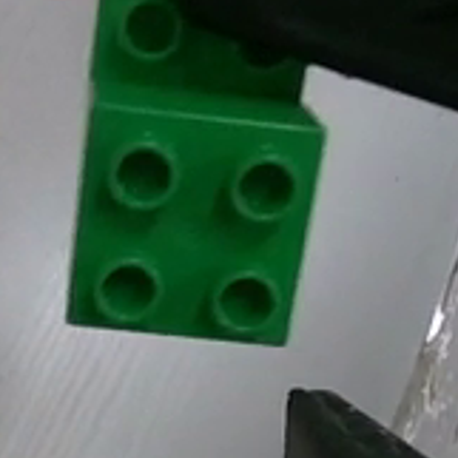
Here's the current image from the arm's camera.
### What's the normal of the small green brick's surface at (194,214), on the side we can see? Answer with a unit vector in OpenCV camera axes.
[0.14, 0.26, -0.96]

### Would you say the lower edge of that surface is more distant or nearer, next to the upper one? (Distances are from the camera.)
More distant.

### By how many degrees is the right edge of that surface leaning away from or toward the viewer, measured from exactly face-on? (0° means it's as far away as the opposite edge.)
Away by 6 degrees.

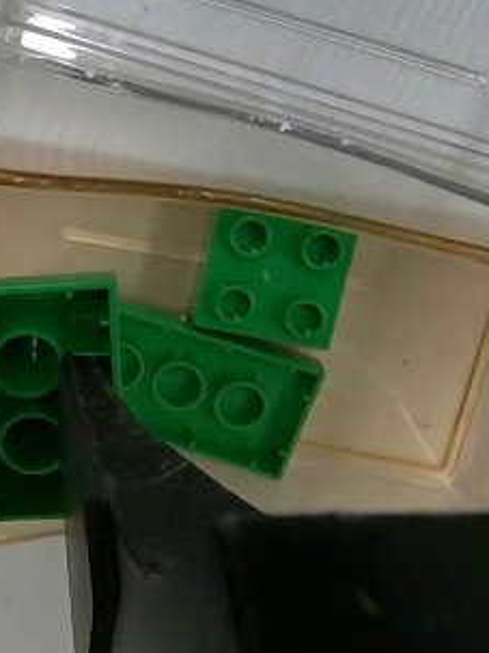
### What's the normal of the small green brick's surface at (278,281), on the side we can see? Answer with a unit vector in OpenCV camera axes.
[0.04, 0.34, -0.94]

